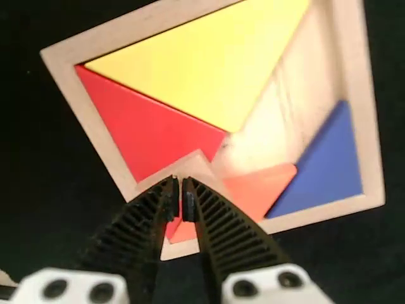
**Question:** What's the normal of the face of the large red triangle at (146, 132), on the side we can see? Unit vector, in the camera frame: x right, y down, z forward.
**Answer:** (0.02, 0.45, -0.89)

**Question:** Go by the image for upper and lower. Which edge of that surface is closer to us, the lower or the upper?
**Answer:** upper

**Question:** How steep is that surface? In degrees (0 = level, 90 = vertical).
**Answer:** 1 deg

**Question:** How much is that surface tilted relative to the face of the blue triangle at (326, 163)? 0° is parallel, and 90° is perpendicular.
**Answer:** 6 deg

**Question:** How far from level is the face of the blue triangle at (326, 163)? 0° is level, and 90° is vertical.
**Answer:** 5 deg

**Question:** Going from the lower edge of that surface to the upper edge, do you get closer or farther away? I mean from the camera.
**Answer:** closer

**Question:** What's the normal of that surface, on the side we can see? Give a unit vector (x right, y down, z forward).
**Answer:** (0.02, 0.35, -0.94)

